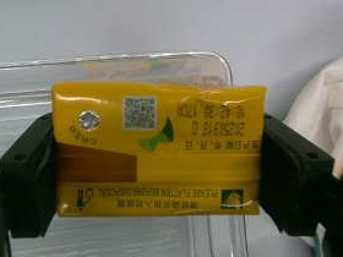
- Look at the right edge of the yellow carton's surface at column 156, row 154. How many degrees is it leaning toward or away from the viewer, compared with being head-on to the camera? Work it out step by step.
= Normal (right, down, forward): [0.15, 0.27, -0.95]
Result: 6° away
